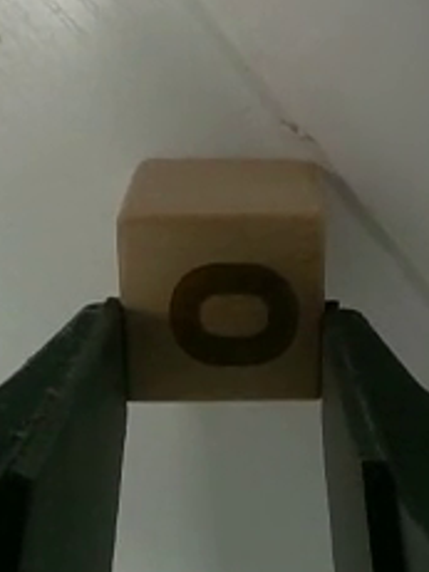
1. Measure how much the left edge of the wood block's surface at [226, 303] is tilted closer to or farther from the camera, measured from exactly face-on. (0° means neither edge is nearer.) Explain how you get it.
Normal (right, down, forward): (-0.01, 0.37, -0.93)
Result: 0°
